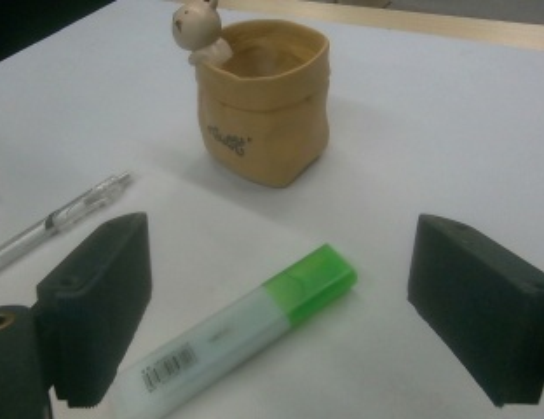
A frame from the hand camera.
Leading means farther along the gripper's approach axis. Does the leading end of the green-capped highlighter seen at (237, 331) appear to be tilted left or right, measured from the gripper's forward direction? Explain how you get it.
Ends: right (346, 259); left (113, 413)
Axis, left to right (right, down, forward): x=0.82, y=-0.48, z=0.32
Fingers: x=-0.07, y=-0.29, z=0.95
Result: right
